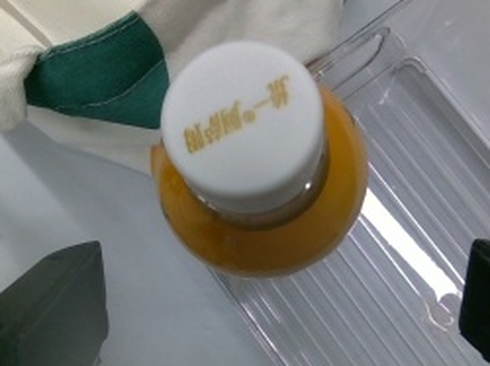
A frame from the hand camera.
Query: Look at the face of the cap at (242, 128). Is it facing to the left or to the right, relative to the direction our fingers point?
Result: To the left.
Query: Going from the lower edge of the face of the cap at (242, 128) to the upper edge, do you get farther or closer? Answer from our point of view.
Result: Farther.
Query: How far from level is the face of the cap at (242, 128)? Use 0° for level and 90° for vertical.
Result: 1°.
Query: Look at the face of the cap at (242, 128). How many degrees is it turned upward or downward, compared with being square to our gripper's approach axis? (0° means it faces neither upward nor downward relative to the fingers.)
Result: 22° upward.
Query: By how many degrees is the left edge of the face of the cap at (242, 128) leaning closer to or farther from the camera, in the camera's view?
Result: 8° farther from the camera.
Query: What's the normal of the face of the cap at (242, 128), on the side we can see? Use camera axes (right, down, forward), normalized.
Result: (-0.13, -0.19, -0.97)
